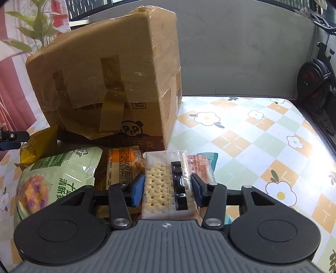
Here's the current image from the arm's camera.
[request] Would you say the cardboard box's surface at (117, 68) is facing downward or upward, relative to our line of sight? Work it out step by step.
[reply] Normal (right, down, forward): [-0.17, 0.65, -0.75]
Result: downward
